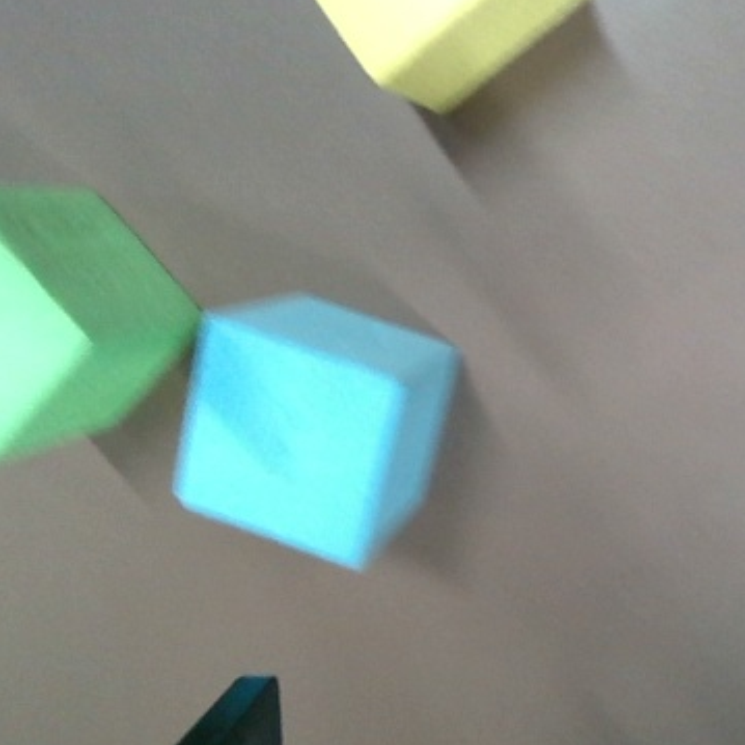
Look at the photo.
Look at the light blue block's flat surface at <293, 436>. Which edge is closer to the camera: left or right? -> right
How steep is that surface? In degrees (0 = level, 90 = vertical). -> 1°
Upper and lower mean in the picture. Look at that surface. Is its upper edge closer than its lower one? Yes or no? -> yes
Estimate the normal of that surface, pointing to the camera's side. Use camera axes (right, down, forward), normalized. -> x=-0.34, y=0.18, z=-0.92
